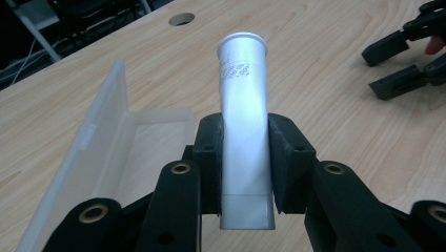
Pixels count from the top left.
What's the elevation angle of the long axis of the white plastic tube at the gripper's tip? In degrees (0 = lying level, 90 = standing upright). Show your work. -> Ends: lower x=247, y=229; upper x=242, y=32
Axis, upper to lower (right, down, forward): x=0.00, y=0.95, z=-0.30
Up: x=-0.14, y=-0.63, z=-0.76
Result: 22°
